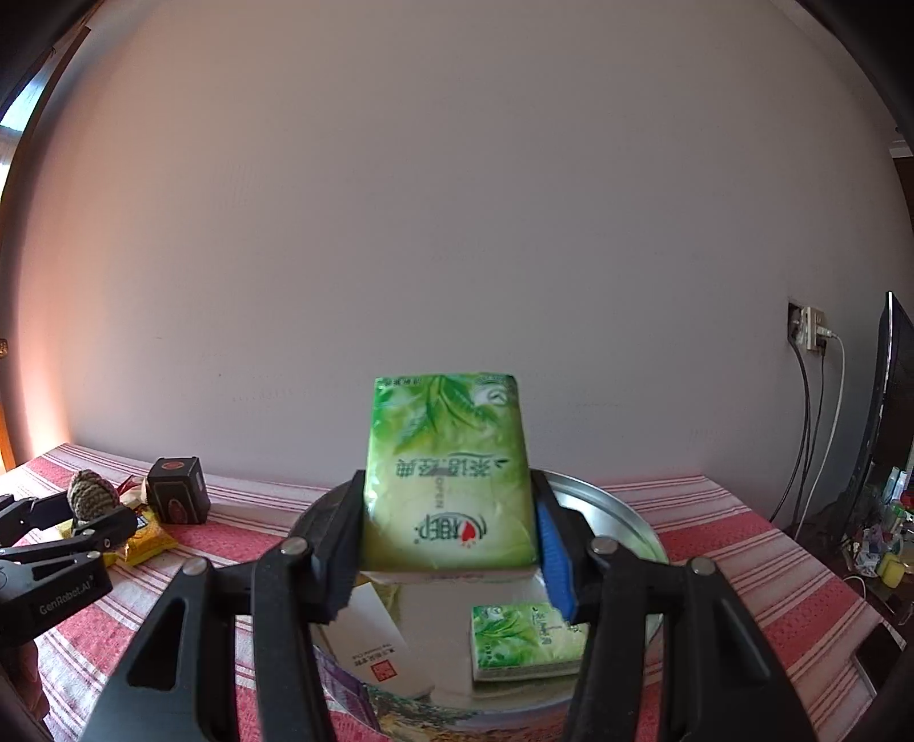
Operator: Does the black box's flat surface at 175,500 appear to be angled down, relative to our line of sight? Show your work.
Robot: Normal (right, down, forward): x=0.43, y=0.13, z=-0.89
Result: yes
